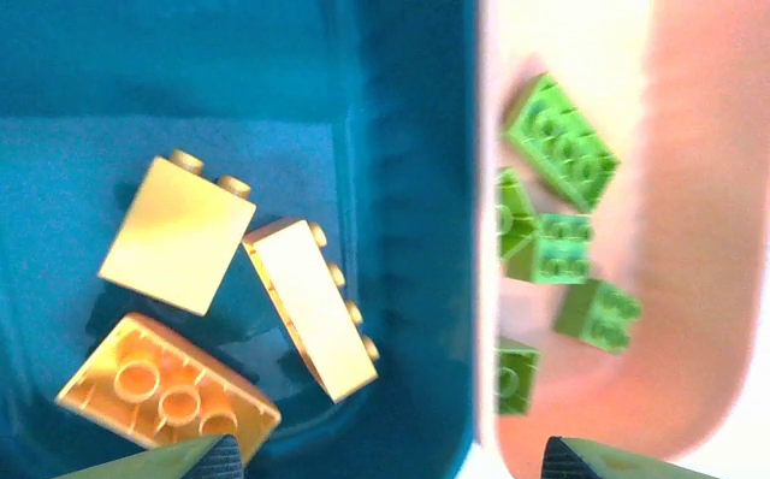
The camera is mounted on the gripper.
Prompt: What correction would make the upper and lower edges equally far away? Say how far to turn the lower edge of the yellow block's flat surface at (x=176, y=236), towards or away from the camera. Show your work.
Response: Normal (right, down, forward): [0.40, 0.08, -0.91]
Result: Turn it 4° towards the camera.

